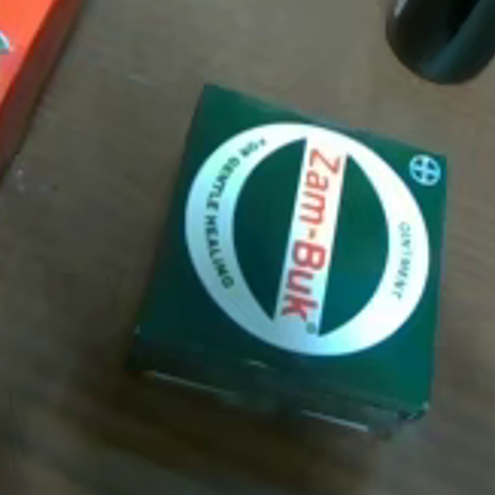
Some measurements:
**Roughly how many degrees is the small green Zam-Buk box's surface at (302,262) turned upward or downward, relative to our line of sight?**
24° up

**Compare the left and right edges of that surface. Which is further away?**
Right

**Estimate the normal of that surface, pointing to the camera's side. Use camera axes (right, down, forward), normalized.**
(0.23, -0.40, -0.89)

